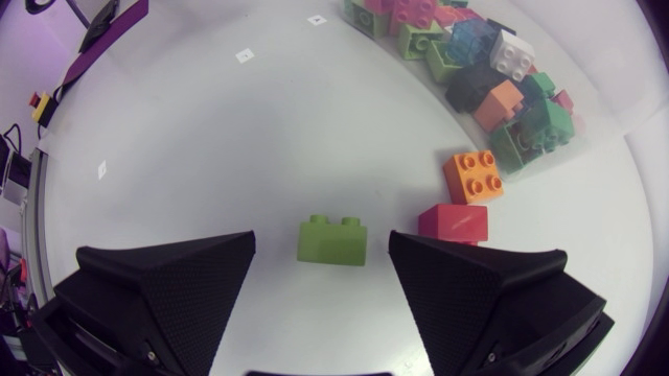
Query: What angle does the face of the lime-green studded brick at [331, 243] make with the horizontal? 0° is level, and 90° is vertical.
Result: 1 degree.
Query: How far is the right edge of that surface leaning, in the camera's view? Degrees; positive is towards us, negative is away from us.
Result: 3
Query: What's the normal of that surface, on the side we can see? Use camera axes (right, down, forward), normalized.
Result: [-0.03, -0.28, -0.96]
